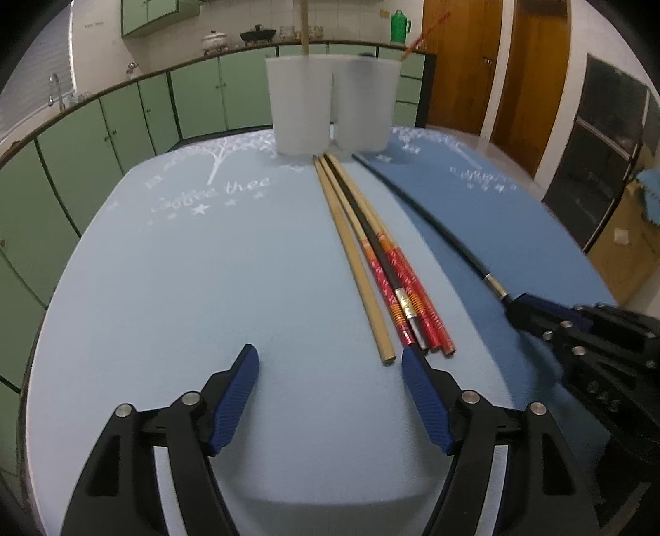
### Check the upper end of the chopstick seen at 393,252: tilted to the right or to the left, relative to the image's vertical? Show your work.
Ends: upper 329,152; lower 448,356
Result: Left.

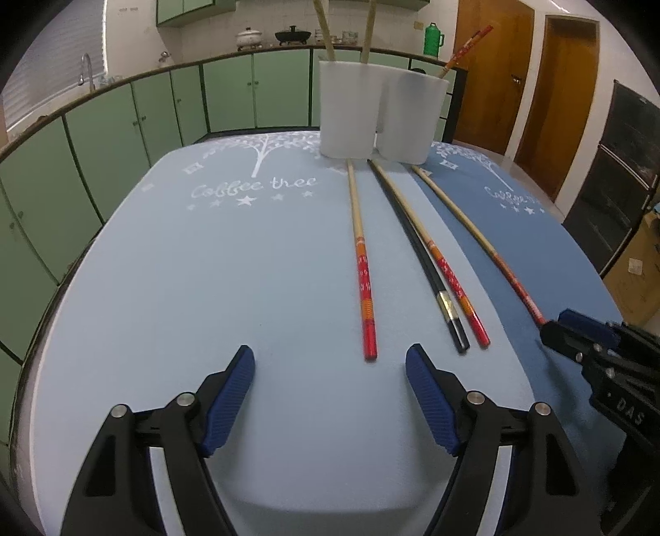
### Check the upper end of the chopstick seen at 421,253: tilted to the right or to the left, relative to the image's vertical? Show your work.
Ends: upper 368,160; lower 464,352
Result: Left.

